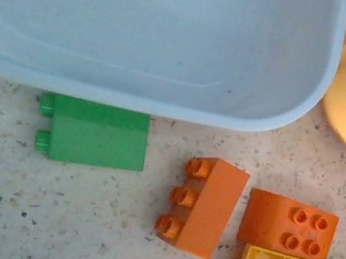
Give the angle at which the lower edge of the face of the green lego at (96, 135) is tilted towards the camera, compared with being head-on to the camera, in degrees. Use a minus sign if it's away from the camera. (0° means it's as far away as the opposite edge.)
0
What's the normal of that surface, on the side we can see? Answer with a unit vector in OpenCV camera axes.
[0.26, -0.01, -0.97]
